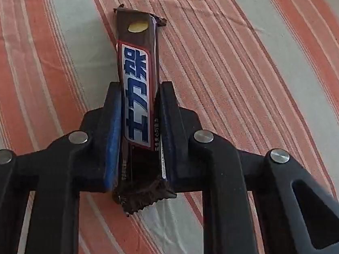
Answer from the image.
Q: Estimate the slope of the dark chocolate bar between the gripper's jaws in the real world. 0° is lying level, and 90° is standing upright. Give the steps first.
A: Ends: upper column 137, row 5; lower column 144, row 214
Axis, lower to upper (right, down, forward): [-0.06, -1.00, 0.07]
Up: [0.13, -0.03, -0.99]
Result: 3 degrees
